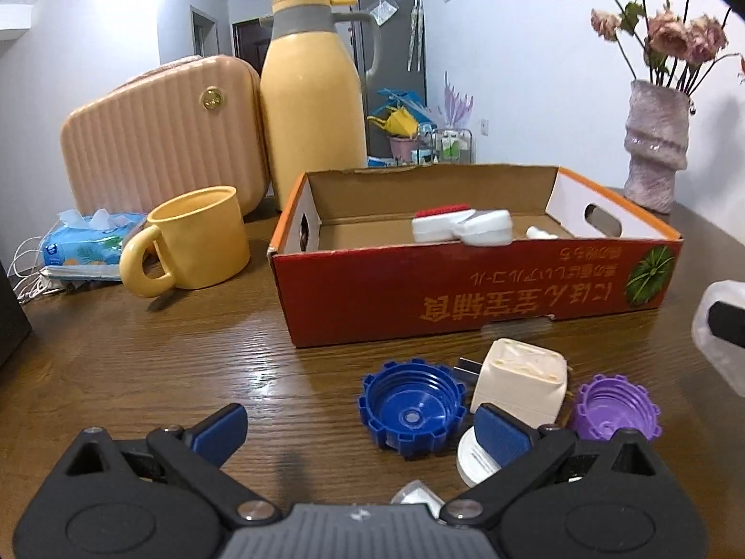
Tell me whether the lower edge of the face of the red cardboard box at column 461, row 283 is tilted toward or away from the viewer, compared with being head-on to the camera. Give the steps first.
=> Normal (right, down, forward): [0.09, 0.54, -0.83]
Result: away
